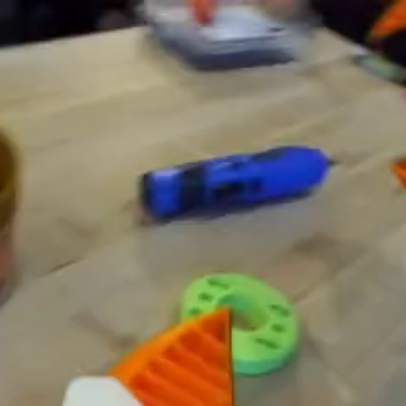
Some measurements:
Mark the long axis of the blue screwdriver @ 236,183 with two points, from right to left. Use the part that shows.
331,165 and 142,200

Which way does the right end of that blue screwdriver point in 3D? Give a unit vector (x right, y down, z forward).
x=0.88, y=-0.18, z=0.45

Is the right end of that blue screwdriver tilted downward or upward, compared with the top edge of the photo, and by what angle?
11° up

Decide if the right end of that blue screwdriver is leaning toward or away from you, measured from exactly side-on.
away

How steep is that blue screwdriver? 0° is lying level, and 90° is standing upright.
5°

